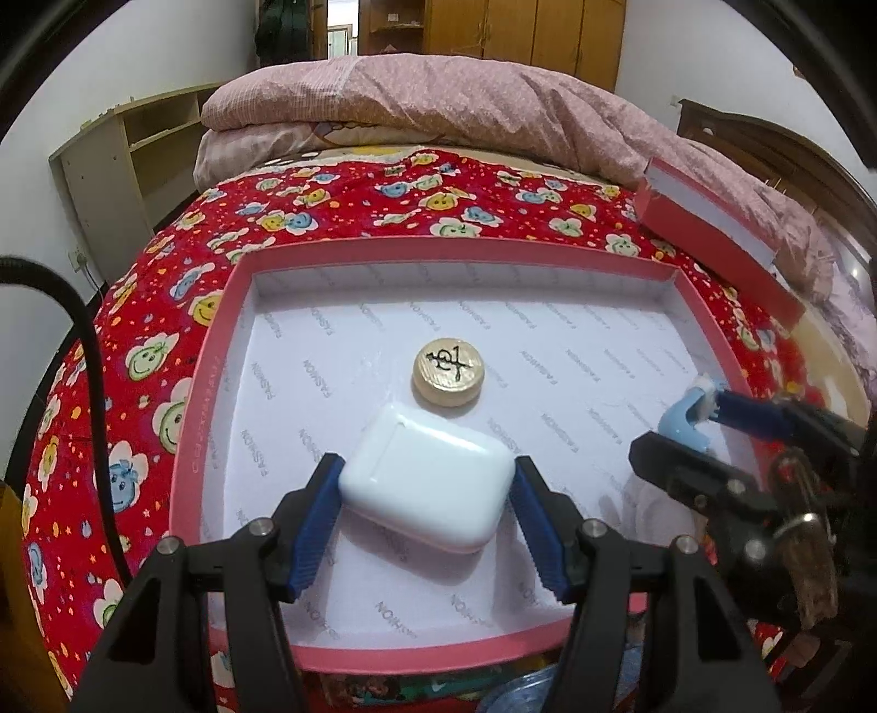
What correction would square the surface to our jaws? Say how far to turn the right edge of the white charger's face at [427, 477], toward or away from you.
Turn it toward me by 2 degrees.
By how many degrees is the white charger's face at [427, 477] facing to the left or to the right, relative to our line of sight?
Right by 4 degrees.
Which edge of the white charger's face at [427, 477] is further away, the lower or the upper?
Upper.
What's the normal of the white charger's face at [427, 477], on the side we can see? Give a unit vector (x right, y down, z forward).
x=0.09, y=-0.55, z=-0.83
